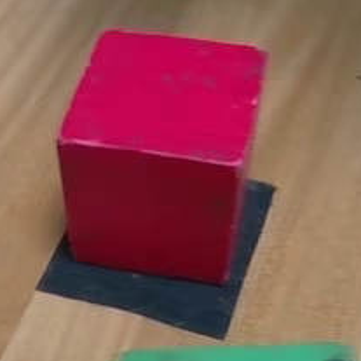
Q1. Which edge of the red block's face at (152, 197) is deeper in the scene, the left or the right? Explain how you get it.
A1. Normal (right, down, forward): [-0.17, 0.63, -0.76]
Result: The left edge

